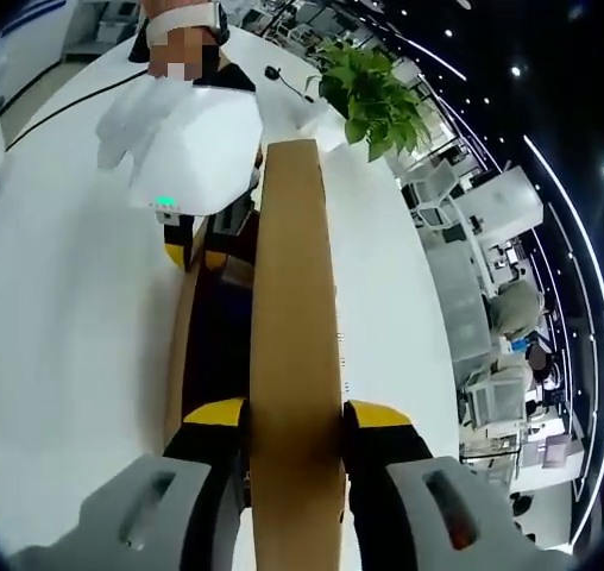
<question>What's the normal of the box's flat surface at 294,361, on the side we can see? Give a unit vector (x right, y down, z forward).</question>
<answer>[-0.07, -0.44, -0.89]</answer>
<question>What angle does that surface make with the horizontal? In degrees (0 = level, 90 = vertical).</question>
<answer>43 degrees</answer>
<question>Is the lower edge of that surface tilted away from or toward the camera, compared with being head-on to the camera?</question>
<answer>Toward</answer>
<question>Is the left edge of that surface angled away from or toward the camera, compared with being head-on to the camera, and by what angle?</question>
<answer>5 degrees away</answer>
